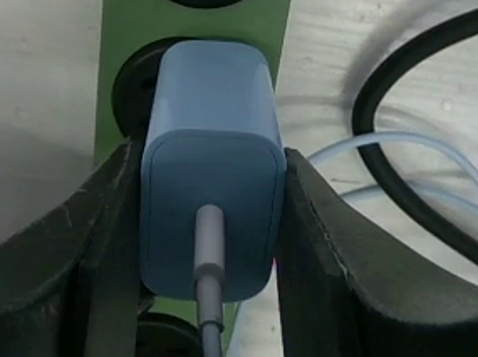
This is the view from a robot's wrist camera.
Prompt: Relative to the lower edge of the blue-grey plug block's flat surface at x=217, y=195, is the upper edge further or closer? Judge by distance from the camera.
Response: closer

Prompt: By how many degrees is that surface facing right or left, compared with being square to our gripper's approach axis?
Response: 3 degrees left

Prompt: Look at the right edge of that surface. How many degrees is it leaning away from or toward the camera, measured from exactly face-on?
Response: 3 degrees toward

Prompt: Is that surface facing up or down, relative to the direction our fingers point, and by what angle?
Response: 33 degrees up

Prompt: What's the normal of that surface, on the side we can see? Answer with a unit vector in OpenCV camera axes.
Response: x=-0.02, y=0.42, z=-0.91

